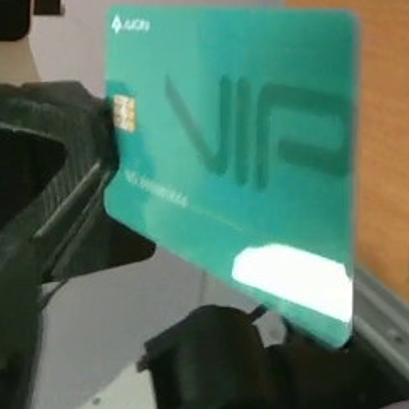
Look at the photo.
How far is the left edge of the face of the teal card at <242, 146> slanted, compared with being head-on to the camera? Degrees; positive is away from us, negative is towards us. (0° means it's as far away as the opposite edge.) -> 53
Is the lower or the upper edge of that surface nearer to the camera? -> Upper
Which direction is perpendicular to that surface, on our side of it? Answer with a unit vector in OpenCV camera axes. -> (-0.82, 0.15, -0.55)
